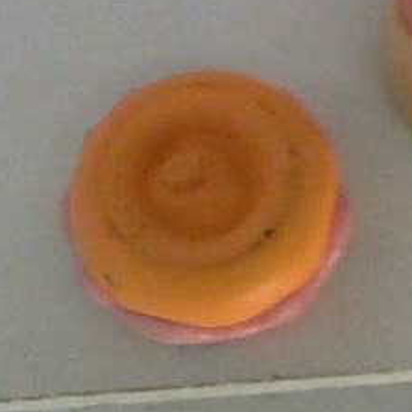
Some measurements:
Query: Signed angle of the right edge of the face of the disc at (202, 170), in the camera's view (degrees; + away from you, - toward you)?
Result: -2
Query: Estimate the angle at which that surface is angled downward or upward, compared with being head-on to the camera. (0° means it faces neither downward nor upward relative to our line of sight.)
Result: 26° up.
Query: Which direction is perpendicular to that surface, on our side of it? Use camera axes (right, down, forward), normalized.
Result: [-0.02, -0.39, -0.92]
